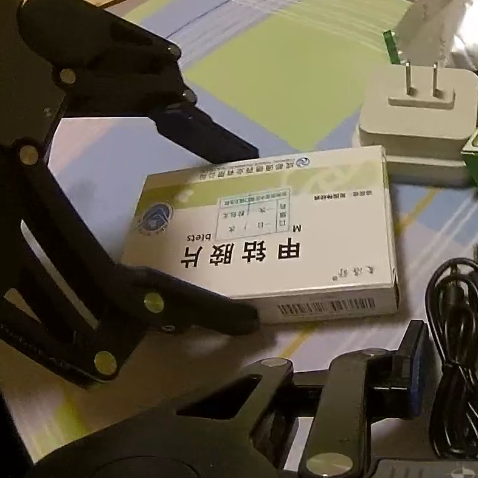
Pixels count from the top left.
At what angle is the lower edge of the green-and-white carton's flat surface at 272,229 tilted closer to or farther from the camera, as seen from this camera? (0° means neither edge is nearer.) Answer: closer by 35°
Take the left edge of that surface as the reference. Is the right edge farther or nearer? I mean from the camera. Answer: nearer
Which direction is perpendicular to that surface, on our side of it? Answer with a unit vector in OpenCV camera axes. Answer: x=-0.33, y=-0.54, z=-0.77
